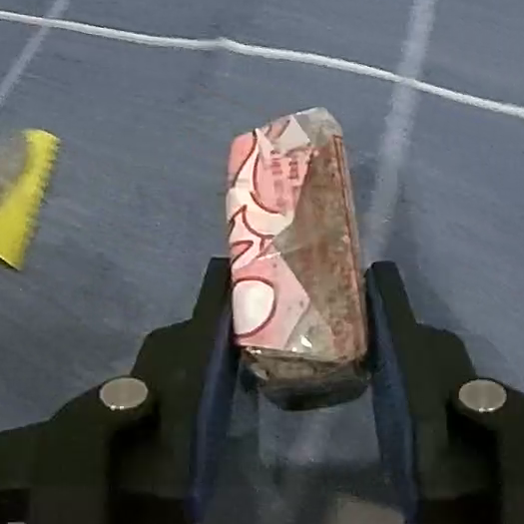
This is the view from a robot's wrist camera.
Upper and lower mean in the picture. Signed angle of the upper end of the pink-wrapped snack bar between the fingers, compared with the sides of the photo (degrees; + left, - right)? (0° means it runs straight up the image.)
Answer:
6
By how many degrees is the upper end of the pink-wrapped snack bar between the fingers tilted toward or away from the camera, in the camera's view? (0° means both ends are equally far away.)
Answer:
away from the camera by 21 degrees
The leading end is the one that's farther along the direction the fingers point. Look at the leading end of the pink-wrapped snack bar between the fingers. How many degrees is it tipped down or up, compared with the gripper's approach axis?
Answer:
up by 42 degrees
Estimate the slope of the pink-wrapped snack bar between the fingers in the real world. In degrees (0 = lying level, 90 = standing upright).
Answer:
5 degrees
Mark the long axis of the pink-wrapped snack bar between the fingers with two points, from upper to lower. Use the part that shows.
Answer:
x=279, y=112 and x=309, y=404
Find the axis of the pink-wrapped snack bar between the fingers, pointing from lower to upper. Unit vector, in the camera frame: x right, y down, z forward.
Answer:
x=-0.07, y=-0.94, z=0.34
